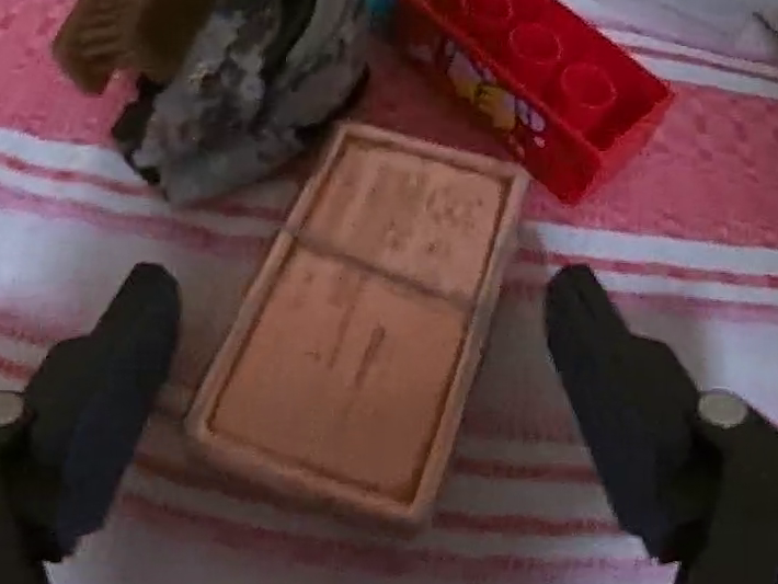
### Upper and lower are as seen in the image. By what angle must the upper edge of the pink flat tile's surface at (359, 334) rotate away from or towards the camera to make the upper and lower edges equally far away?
turn it towards the camera by 22°

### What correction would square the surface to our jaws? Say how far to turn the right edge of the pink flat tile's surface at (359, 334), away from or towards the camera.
turn it towards the camera by 2°

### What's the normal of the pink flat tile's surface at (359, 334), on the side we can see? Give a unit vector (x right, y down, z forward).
(0.09, -0.43, -0.90)

